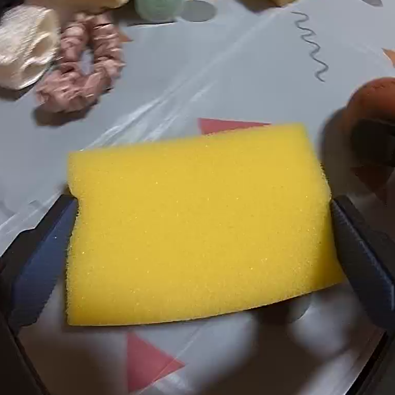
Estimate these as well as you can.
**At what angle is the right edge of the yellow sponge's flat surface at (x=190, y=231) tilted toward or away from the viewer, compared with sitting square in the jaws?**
0 degrees.

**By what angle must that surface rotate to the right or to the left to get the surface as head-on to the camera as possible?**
Turn it 1 degree right.

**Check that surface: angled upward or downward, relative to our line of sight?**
Up.

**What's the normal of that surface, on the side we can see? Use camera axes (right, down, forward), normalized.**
[0.00, -0.29, -0.96]

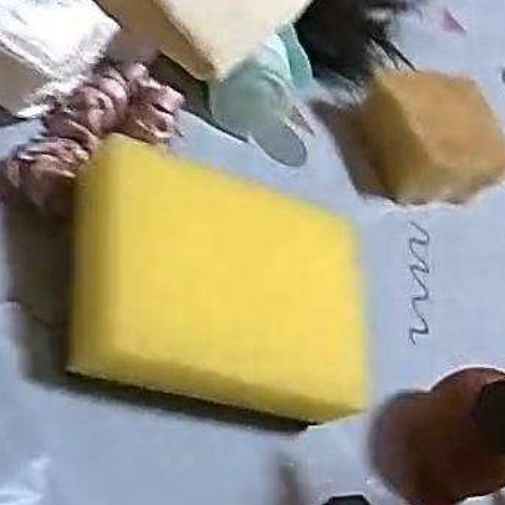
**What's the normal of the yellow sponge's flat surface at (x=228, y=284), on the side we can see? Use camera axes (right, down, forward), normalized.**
[0.64, -0.35, -0.69]

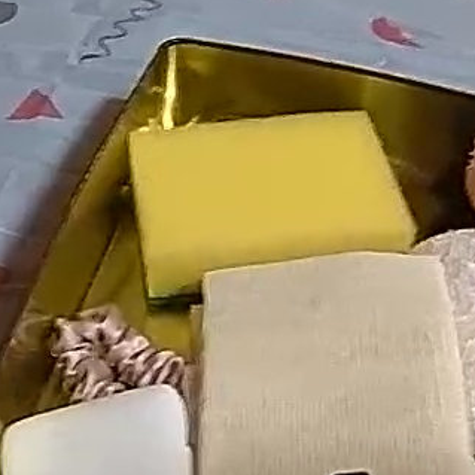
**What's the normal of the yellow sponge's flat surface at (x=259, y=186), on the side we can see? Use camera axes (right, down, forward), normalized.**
[0.06, -0.62, -0.79]

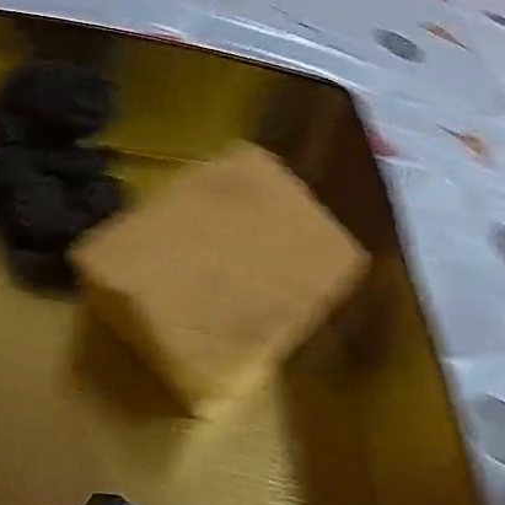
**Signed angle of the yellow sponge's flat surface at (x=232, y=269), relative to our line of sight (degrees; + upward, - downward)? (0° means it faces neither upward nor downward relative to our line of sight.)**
37

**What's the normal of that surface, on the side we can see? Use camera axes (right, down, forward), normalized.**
[0.34, -0.58, -0.74]

